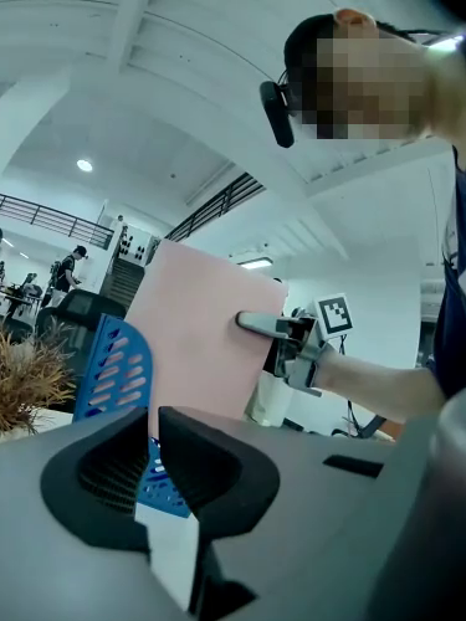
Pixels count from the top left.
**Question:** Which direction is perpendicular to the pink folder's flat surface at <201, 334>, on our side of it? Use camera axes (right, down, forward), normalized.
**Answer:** x=0.36, y=-0.17, z=-0.92

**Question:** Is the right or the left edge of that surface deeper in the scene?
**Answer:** right

